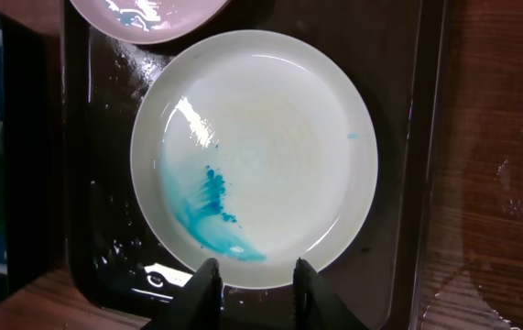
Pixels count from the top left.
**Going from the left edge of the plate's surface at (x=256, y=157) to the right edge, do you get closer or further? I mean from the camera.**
closer

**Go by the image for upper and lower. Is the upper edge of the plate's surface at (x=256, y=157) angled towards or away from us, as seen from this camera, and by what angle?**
5° towards

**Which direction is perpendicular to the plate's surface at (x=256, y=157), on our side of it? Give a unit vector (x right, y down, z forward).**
(-0.26, 0.10, -0.96)

